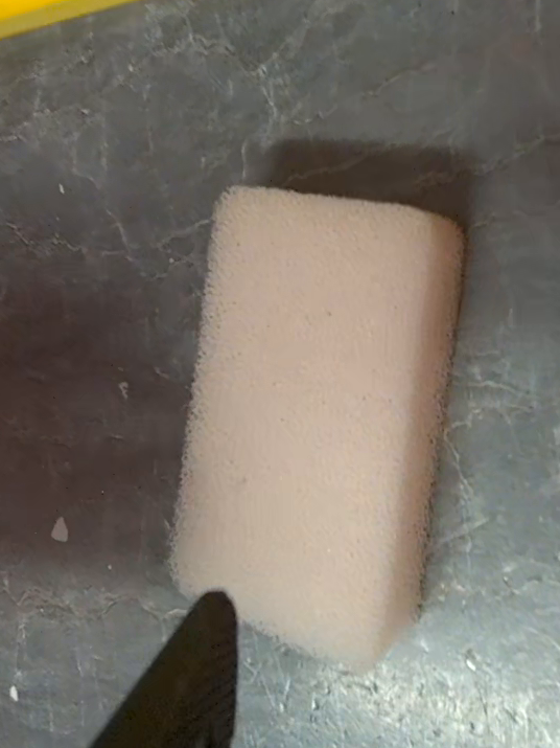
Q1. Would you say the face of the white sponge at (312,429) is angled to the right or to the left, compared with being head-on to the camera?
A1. Left.

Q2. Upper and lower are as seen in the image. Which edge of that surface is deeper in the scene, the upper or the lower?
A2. Lower.

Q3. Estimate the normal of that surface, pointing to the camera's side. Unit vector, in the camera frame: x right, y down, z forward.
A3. (-0.61, 0.08, -0.79)

